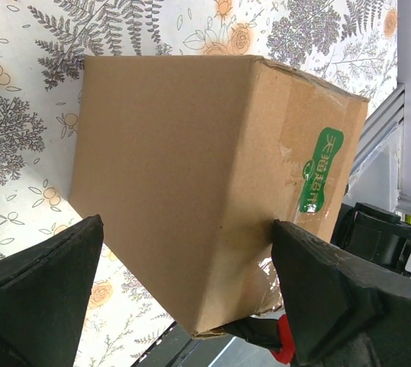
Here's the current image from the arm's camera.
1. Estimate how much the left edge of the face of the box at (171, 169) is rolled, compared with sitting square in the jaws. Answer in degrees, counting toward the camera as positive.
-52
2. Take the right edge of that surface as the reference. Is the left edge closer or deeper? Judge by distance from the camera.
deeper
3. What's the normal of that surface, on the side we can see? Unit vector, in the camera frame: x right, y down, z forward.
x=-0.76, y=-0.02, z=-0.65
